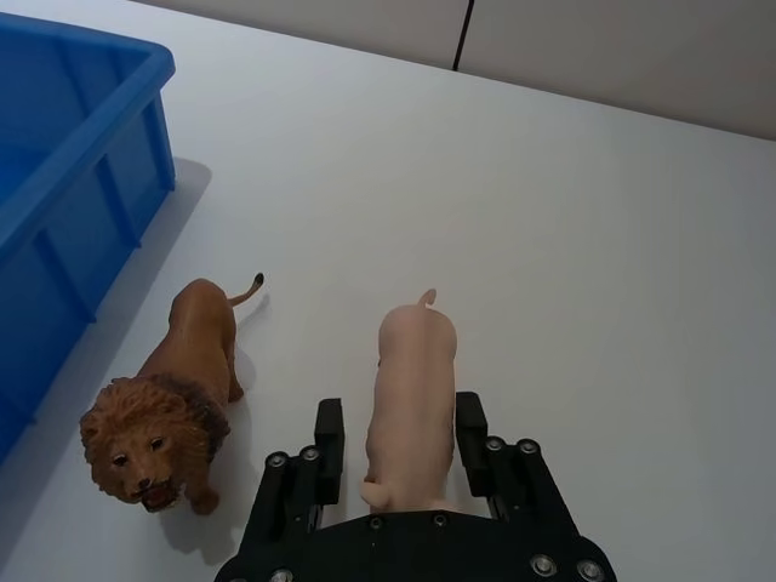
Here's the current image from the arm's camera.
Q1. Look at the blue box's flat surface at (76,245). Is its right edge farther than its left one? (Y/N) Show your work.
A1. Normal (right, down, forward): (0.97, 0.20, 0.13)
Result: Y

